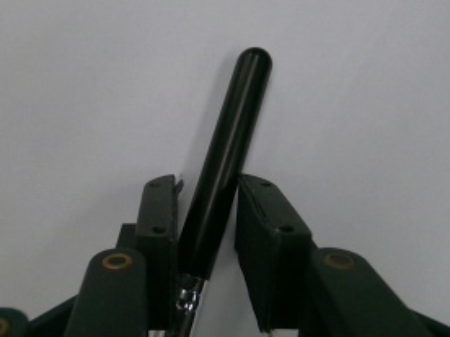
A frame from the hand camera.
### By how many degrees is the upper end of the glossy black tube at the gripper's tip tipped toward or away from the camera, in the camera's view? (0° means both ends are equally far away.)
12 degrees away

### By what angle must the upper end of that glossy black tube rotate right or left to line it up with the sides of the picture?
Turn it 17 degrees left

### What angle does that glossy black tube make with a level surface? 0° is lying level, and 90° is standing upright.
4 degrees

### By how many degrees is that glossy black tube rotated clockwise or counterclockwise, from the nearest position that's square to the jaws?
19 degrees clockwise

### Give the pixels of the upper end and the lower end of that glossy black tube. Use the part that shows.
(260,49) and (189,275)

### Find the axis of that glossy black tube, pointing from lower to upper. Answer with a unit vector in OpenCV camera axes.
x=0.29, y=-0.94, z=0.18

